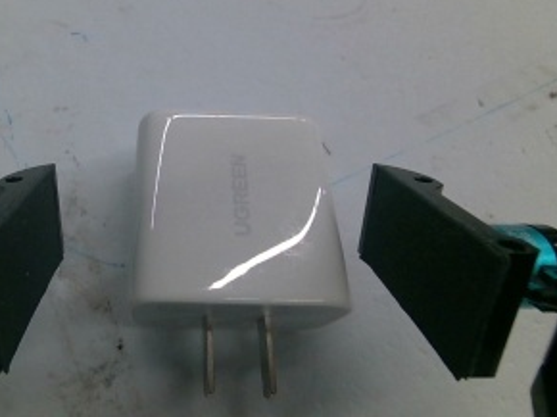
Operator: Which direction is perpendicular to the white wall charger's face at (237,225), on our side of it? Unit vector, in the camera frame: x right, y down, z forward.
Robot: x=0.27, y=-0.46, z=-0.85
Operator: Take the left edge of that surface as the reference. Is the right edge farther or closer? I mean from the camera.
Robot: Farther
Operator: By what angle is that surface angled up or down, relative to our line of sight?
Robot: 25° up
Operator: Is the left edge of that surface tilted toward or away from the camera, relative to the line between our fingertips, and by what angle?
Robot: 3° toward
